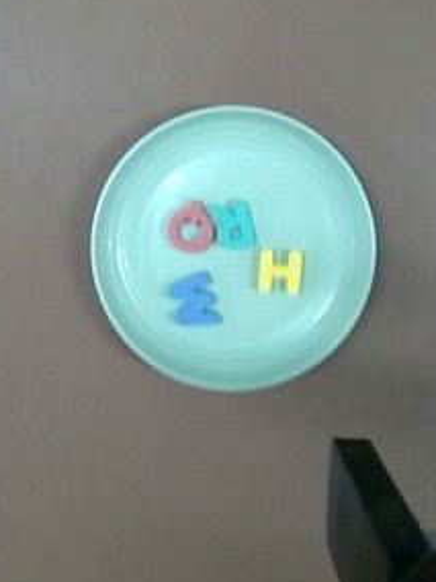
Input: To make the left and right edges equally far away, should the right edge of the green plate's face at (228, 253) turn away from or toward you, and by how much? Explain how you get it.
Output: Normal (right, down, forward): x=0.05, y=0.15, z=-0.99
Result: turn it toward me by 4 deg
